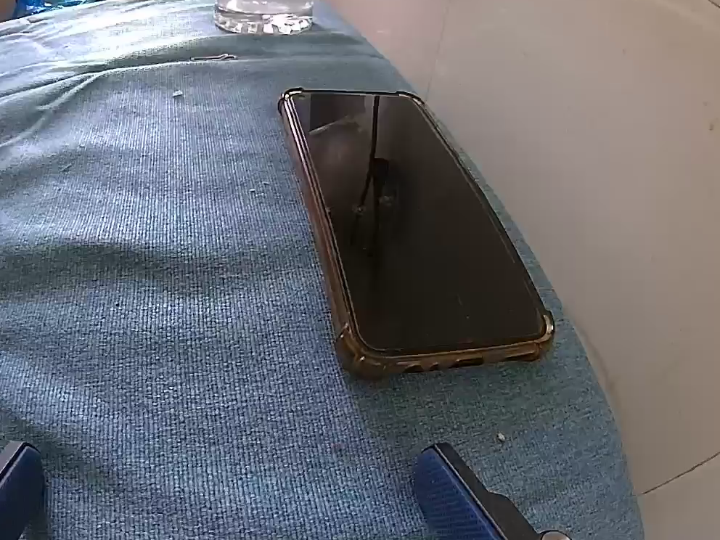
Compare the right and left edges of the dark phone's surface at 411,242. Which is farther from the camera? Right
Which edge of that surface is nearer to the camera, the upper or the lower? Lower
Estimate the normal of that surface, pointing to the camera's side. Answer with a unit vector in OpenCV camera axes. [0.18, -0.64, -0.75]
